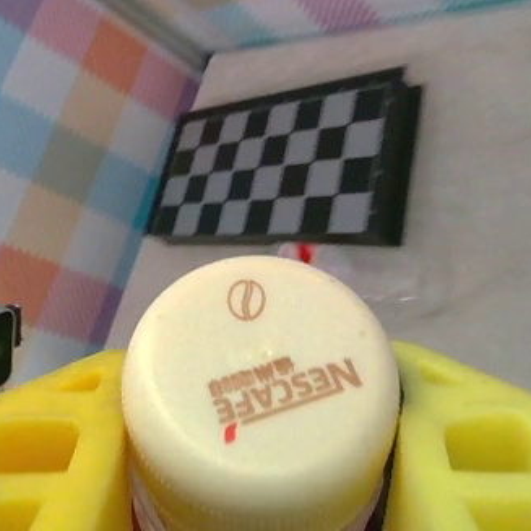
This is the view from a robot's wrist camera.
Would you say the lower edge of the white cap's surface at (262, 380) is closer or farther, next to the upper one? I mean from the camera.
closer
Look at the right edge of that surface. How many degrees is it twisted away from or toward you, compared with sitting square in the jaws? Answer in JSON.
{"direction": "none", "degrees": 0}
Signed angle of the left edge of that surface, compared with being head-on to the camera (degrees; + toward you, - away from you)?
1
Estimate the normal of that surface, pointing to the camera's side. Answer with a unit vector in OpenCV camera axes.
(0.01, -0.64, -0.77)
